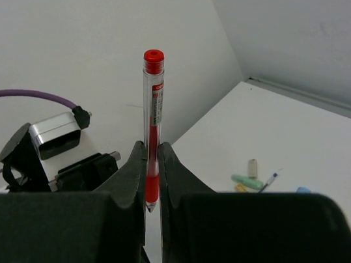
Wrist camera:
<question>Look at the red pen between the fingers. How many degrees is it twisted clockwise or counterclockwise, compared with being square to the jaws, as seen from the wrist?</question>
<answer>1 degree clockwise</answer>
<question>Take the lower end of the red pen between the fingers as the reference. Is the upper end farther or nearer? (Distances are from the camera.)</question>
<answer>Nearer</answer>
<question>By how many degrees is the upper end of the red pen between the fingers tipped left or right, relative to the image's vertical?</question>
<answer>1 degree right</answer>
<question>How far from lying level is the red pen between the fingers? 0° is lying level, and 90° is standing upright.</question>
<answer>59 degrees</answer>
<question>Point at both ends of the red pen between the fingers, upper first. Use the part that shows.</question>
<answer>(154, 49) and (151, 211)</answer>
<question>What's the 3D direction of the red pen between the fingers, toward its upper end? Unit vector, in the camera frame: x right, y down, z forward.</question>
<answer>[0.07, -0.74, -0.67]</answer>
